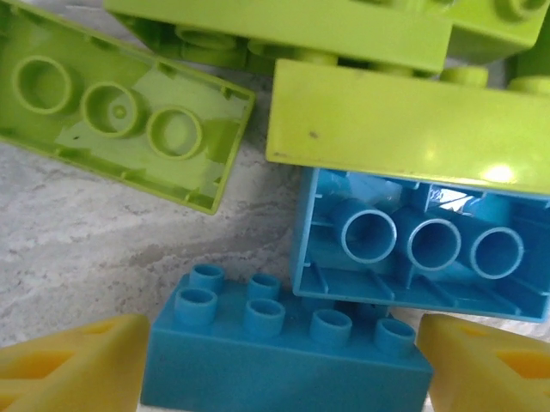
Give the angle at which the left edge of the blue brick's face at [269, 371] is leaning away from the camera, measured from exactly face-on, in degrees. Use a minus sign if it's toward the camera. -2
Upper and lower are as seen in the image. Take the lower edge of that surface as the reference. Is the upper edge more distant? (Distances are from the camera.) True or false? false
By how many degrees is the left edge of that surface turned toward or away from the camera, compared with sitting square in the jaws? toward by 4°
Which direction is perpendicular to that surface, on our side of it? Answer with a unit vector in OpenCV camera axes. [0.04, 0.14, -0.99]
